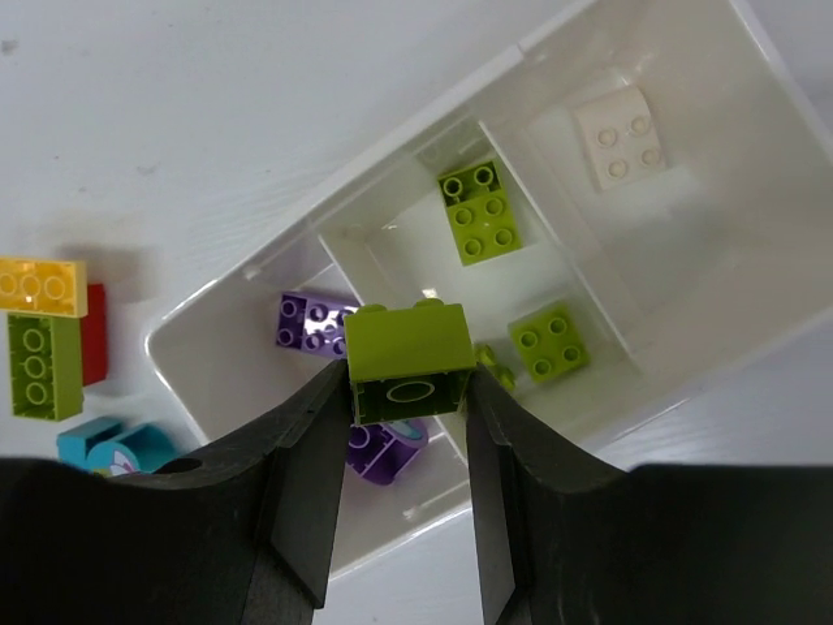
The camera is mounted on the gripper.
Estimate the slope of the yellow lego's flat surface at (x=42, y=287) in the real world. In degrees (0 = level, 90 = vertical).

3°.

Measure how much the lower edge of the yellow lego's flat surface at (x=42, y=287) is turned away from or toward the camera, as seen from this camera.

5° away from the camera.

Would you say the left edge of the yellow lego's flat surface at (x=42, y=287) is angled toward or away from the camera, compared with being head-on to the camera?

Away from the camera.

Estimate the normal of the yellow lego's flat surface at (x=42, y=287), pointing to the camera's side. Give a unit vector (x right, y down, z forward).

x=-0.16, y=0.10, z=-0.98

